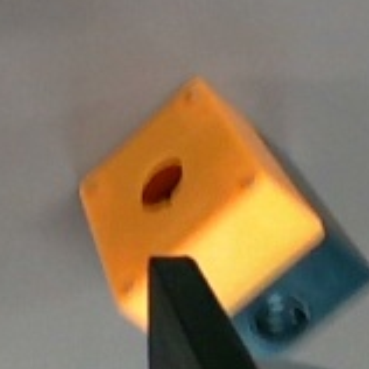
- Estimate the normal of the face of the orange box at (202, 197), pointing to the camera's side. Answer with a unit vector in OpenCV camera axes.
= (-0.63, -0.52, -0.57)
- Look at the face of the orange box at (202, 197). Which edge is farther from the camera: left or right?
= left
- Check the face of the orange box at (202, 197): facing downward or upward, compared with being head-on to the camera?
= up
